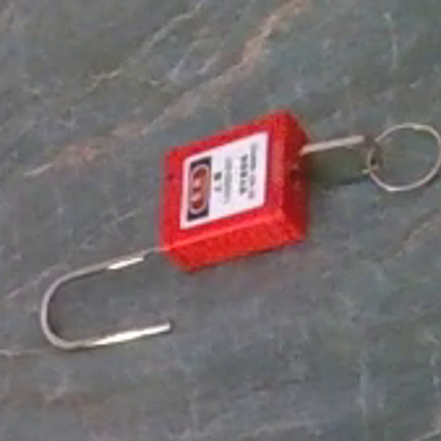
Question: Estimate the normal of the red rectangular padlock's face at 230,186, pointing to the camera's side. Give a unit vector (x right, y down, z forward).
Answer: (-0.45, -0.43, -0.79)

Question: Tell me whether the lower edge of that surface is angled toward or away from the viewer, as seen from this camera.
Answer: toward the viewer

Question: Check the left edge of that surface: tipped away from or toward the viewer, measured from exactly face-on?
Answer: away from the viewer

